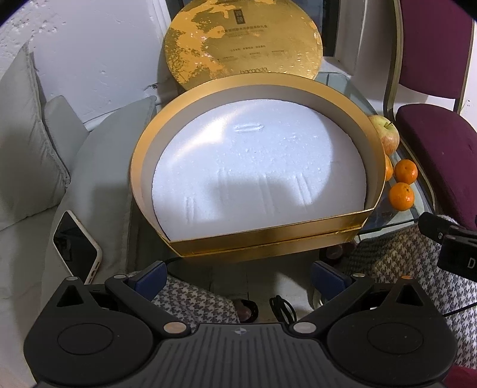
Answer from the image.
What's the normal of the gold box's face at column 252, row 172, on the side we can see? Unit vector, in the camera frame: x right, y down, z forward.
(-0.13, -0.52, -0.85)
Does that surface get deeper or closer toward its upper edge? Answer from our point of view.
Deeper.
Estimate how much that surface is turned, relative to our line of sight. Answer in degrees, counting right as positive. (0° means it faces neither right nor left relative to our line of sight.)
-5
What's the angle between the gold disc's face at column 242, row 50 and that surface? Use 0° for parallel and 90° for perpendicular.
43°.
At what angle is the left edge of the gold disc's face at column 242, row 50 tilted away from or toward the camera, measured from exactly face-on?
Toward by 3°.
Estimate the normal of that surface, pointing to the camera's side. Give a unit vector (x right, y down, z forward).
(0.03, 0.19, -0.98)
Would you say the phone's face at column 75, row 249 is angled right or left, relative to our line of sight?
Left.
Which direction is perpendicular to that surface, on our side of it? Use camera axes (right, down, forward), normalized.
(-0.21, -0.40, -0.89)
